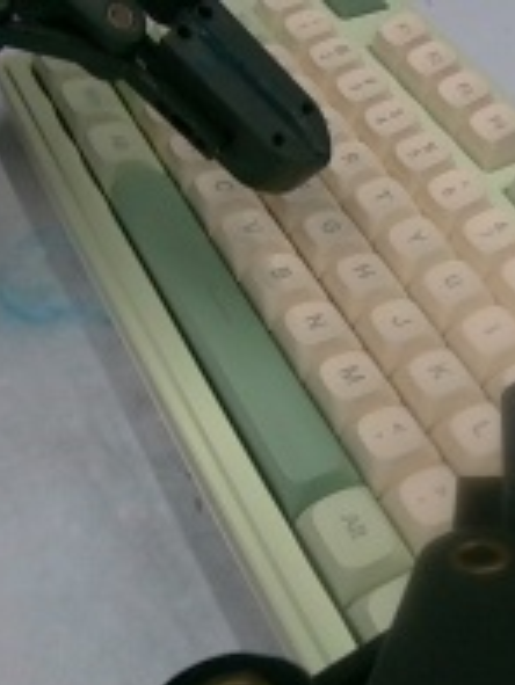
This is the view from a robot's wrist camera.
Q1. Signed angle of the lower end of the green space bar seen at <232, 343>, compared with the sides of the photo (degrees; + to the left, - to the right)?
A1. -31

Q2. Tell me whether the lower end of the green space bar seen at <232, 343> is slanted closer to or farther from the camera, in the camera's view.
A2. Closer to the camera.

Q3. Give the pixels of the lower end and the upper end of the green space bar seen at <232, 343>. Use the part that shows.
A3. <326, 500> and <127, 166>

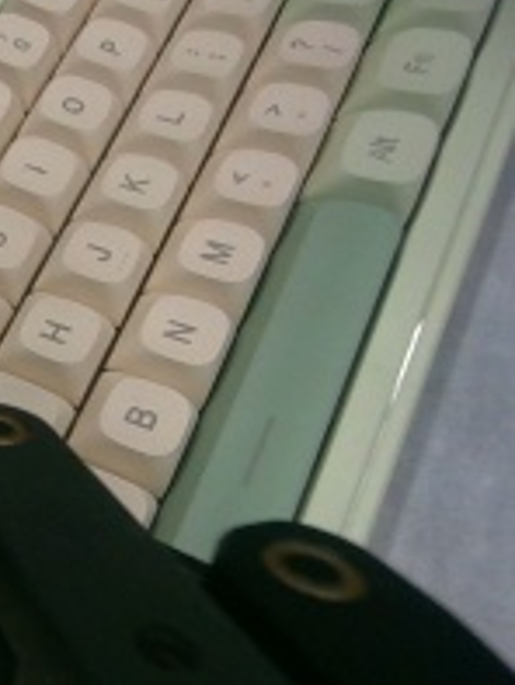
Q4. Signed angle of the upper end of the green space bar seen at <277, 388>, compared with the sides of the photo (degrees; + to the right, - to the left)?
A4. 23

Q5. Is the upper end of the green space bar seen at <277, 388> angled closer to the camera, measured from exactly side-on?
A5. No.

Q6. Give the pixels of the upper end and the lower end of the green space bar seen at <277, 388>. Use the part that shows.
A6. <358, 202> and <203, 559>

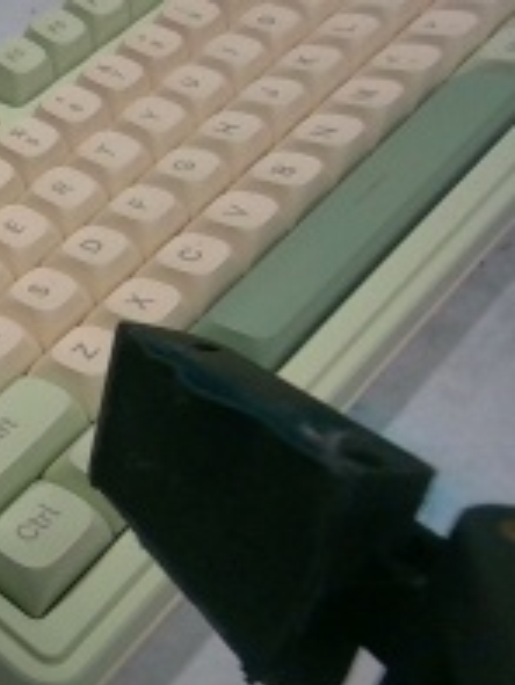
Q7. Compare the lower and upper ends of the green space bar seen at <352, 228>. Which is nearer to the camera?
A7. The lower end.

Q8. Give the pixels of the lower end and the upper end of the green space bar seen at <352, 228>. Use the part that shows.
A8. <230, 355> and <512, 67>

